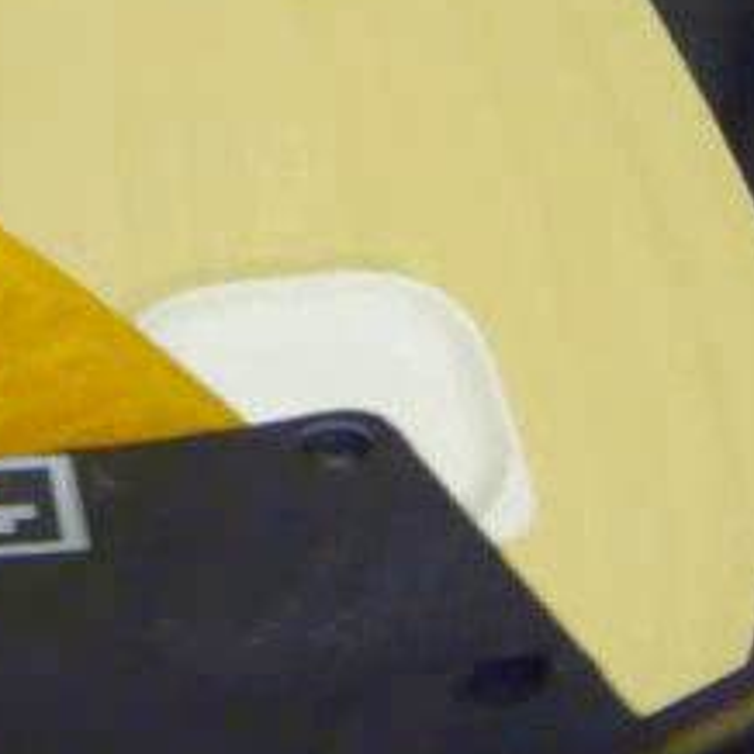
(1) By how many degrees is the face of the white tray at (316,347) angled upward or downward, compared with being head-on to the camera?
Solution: 21° up
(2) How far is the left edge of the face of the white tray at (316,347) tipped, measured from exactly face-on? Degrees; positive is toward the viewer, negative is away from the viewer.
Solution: 27
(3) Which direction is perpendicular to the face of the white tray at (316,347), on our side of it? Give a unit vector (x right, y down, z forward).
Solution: [0.47, -0.31, -0.83]
